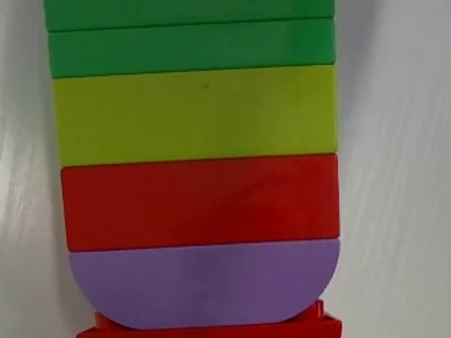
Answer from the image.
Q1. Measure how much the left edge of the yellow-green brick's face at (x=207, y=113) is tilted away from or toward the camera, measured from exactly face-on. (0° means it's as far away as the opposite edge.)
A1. 2 degrees away

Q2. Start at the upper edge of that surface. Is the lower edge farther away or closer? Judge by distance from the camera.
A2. closer

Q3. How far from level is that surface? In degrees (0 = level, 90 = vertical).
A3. 22 degrees

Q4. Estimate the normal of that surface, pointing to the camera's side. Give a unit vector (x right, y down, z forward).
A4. (0.00, -0.12, -0.99)

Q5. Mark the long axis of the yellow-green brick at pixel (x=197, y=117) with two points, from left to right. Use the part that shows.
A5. (x=55, y=122) and (x=336, y=113)

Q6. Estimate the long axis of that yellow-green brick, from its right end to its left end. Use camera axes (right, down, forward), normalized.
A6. (-1.00, 0.04, 0.00)

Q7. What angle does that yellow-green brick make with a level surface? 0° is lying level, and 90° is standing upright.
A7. 22 degrees

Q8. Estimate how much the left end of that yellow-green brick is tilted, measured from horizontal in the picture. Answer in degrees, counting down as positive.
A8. 2

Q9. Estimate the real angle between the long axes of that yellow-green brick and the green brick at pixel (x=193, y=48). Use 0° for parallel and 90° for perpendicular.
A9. 1 degree

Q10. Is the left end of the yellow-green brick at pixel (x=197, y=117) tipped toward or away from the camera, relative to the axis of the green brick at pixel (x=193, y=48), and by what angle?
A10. 0 degrees

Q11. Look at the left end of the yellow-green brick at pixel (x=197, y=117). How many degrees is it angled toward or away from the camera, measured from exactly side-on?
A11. 3 degrees away

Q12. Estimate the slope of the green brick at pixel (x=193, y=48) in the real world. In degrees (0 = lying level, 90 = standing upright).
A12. 22 degrees

